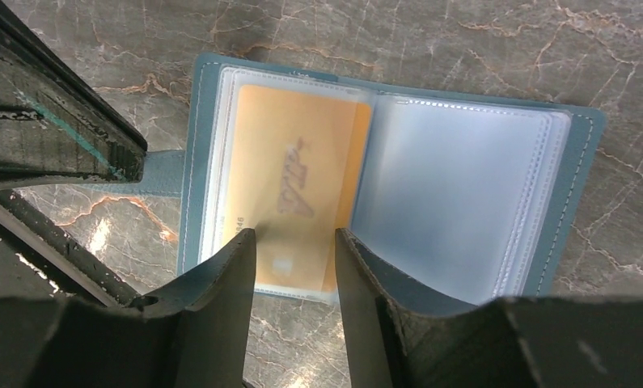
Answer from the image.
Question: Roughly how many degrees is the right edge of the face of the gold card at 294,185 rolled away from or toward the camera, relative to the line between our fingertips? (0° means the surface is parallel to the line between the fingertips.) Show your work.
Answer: Normal (right, down, forward): x=0.01, y=0.21, z=-0.98
Line between the fingertips: x=1.00, y=0.00, z=0.06
Result: toward by 3 deg

